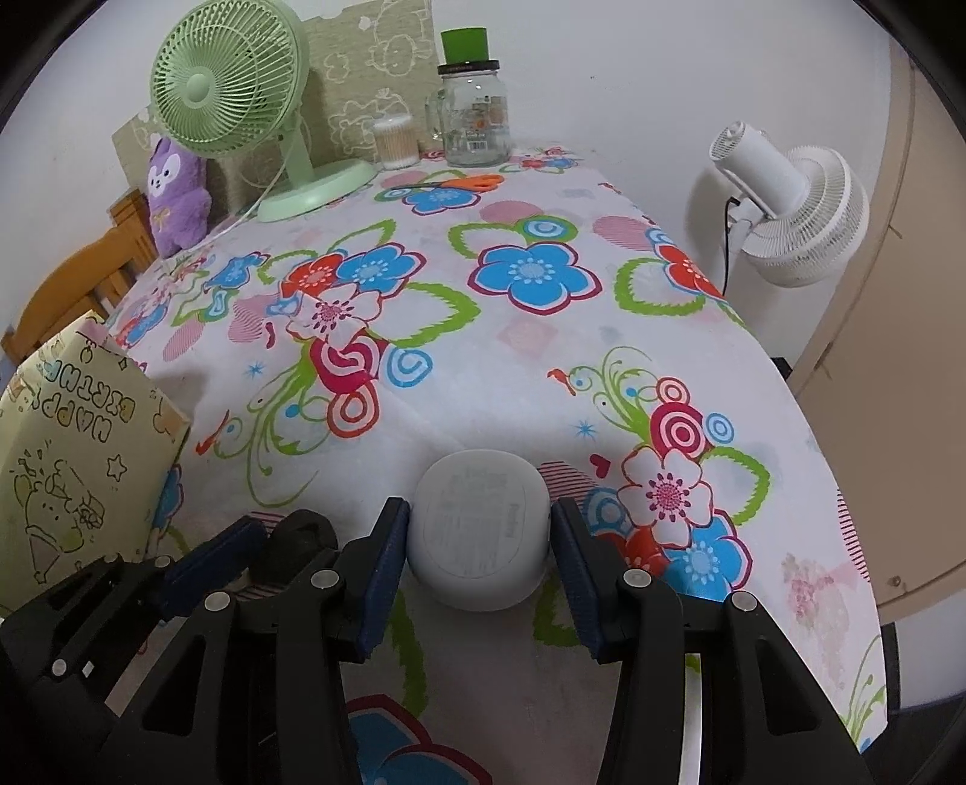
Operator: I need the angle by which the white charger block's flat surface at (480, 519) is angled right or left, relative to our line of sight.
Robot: left by 6 degrees
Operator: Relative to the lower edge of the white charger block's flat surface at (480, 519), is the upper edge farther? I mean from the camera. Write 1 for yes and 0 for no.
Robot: 1
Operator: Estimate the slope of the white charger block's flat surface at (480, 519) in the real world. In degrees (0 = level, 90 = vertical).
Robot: 1 degree
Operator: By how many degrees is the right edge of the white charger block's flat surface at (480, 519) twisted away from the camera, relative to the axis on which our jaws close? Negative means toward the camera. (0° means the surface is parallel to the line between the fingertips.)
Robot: -6
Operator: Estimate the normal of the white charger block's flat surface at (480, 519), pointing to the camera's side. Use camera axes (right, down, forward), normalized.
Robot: (-0.09, -0.61, -0.78)
